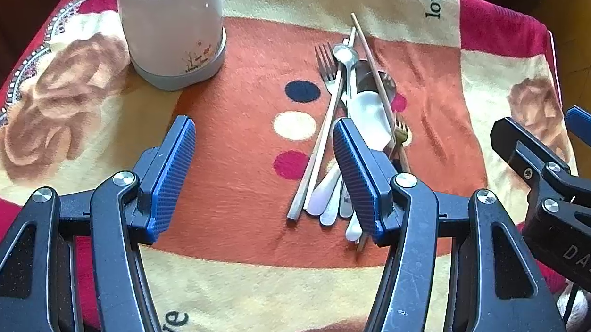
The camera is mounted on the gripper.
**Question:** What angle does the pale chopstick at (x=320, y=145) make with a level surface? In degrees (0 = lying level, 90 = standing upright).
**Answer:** 3°

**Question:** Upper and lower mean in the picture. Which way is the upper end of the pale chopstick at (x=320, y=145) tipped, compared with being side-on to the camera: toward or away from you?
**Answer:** Away

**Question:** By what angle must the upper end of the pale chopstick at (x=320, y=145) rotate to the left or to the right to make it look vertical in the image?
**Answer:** Turn it left by 18°

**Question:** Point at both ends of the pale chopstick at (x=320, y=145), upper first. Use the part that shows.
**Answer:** (x=344, y=67) and (x=292, y=221)

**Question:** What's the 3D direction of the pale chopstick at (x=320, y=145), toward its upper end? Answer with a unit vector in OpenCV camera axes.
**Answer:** x=0.33, y=-0.89, z=0.31

